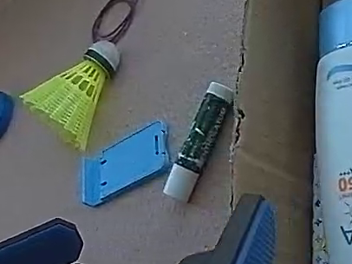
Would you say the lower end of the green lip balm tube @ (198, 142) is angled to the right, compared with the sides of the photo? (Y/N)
N
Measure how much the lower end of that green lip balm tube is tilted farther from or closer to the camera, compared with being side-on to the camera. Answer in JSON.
{"direction": "closer", "degrees": 3}
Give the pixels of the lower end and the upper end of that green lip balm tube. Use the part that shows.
(173, 200) and (225, 84)
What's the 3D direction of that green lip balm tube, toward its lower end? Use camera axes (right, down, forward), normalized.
(-0.43, 0.90, -0.05)
